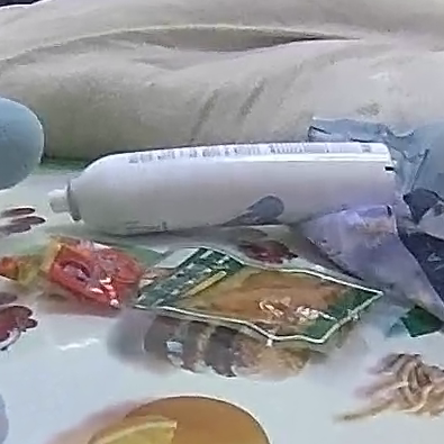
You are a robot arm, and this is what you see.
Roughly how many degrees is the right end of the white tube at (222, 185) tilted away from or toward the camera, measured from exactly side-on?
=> 2° away
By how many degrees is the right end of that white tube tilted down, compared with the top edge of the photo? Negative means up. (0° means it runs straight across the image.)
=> -5
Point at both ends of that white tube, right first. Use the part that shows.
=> (396, 176) and (50, 207)
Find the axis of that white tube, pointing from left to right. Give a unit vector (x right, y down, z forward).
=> [0.99, -0.11, 0.02]
